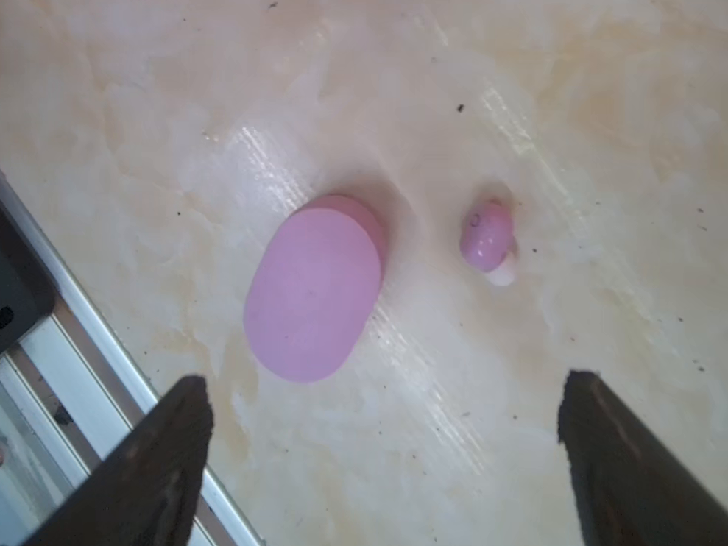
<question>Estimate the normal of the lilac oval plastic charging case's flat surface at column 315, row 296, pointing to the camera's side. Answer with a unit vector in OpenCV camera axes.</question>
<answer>(-0.14, 0.34, -0.93)</answer>
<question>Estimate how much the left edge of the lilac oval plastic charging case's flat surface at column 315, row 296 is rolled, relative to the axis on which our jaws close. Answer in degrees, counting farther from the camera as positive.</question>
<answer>6</answer>
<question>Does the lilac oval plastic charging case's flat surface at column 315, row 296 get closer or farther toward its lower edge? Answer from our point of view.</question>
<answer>Farther.</answer>
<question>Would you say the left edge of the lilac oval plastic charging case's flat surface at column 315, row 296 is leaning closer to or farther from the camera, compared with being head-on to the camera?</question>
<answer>Farther.</answer>
